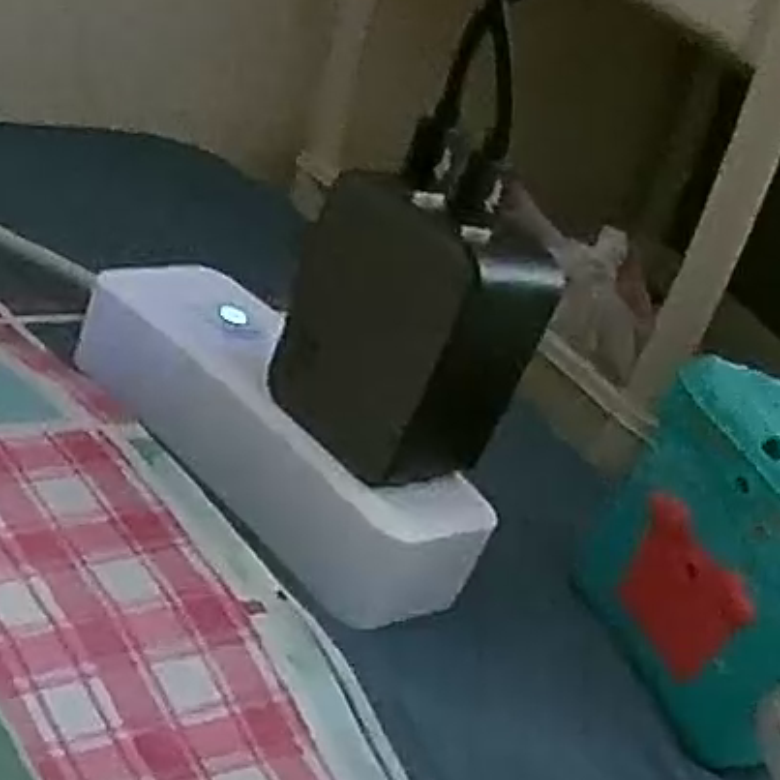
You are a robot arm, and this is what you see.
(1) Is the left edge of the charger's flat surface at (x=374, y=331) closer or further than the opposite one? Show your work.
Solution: Normal (right, down, forward): x=-0.57, y=0.13, z=-0.81
Result: Further
